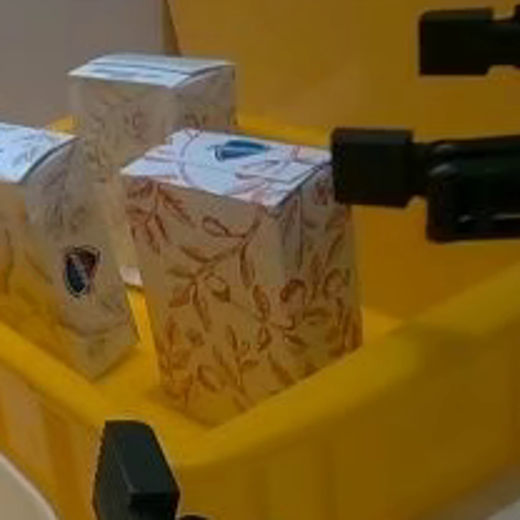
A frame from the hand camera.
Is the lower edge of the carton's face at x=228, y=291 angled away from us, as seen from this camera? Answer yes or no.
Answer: yes
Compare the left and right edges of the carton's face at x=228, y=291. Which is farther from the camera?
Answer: left
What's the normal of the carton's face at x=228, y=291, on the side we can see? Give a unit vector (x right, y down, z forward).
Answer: (-0.57, 0.47, -0.67)
